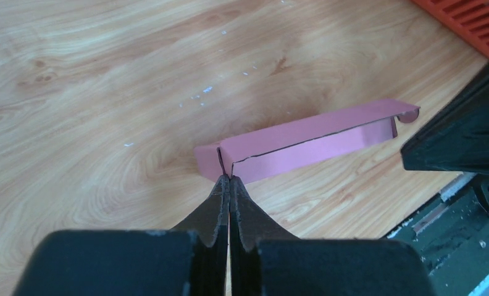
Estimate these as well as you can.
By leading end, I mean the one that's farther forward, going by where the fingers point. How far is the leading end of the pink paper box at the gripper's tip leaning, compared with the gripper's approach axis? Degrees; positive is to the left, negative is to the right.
-69
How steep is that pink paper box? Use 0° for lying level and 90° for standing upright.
0°
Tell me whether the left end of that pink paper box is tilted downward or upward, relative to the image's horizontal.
downward
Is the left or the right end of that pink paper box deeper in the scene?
the right end
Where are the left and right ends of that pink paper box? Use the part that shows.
(198, 169) and (420, 112)
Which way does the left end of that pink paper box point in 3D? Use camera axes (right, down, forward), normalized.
[-0.92, 0.23, -0.33]
